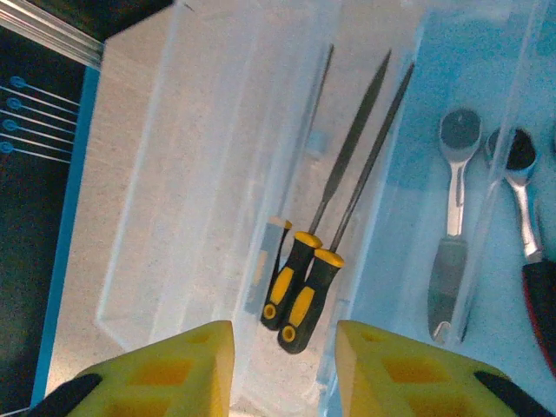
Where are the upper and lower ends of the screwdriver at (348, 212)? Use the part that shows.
(413, 63) and (287, 352)
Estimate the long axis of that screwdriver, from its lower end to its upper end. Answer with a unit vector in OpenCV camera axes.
(0.39, -0.92, -0.03)
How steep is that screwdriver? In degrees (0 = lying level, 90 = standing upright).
4 deg
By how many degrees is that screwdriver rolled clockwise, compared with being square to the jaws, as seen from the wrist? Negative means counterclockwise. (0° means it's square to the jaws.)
26
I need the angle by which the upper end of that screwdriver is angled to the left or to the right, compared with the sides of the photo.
right by 23 deg
